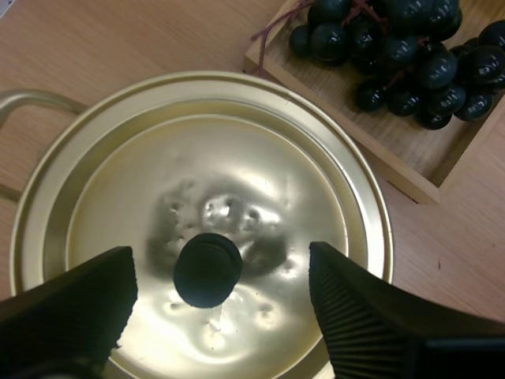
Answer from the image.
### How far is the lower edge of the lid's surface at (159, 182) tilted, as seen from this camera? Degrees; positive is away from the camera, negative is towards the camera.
-3

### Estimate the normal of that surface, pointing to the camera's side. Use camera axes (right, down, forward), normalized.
[0.06, -0.02, -1.00]

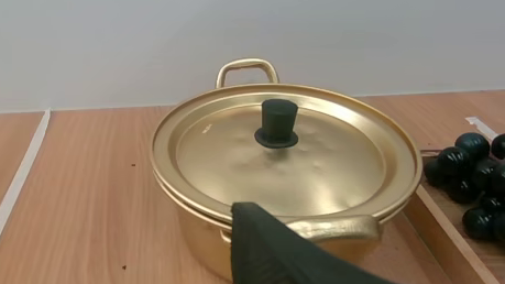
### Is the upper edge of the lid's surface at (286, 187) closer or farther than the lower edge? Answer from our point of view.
Farther

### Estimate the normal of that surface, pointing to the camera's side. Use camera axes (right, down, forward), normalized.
[0.05, -0.84, -0.54]

